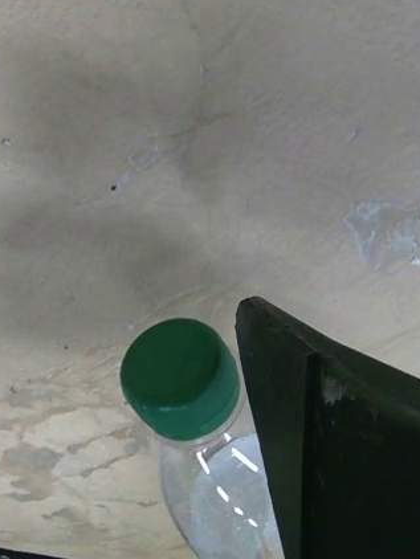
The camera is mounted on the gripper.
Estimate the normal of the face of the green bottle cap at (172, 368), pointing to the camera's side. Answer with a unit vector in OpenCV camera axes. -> (-0.14, -0.43, -0.89)
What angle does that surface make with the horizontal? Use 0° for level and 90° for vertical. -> 71°
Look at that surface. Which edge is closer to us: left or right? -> the right edge
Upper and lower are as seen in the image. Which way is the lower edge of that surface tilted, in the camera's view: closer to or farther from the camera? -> closer to the camera
